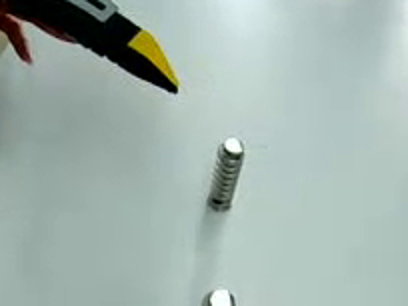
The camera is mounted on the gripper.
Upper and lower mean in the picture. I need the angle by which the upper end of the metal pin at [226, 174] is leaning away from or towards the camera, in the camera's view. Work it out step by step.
Ends: upper [234, 138]; lower [218, 210]
Axis, lower to upper (right, down, forward): x=0.10, y=-0.68, z=-0.73
Result: towards by 50°
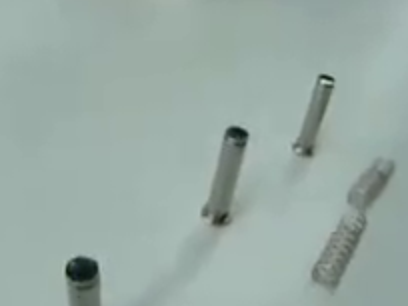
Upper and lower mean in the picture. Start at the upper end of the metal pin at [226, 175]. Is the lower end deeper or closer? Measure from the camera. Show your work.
Ends: lower [213, 224]; upper [238, 126]
Axis, upper to lower (right, down, forward): x=-0.15, y=0.77, z=0.62
Result: deeper
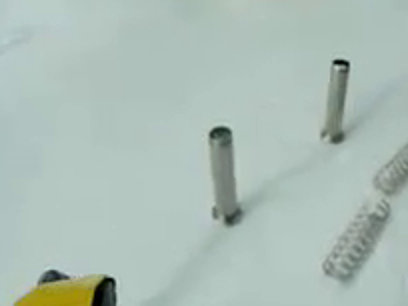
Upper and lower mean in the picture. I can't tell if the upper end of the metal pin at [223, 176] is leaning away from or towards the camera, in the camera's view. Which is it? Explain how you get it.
Ends: upper [219, 126]; lower [227, 225]
Axis, lower to upper (right, down, forward): x=-0.08, y=-0.76, z=-0.64
Result: towards
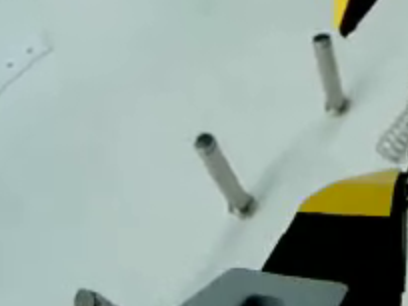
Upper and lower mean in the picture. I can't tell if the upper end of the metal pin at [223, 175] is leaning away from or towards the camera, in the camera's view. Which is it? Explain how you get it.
Ends: upper [200, 135]; lower [248, 215]
Axis, lower to upper (right, down, forward): x=-0.36, y=-0.64, z=-0.68
Result: towards
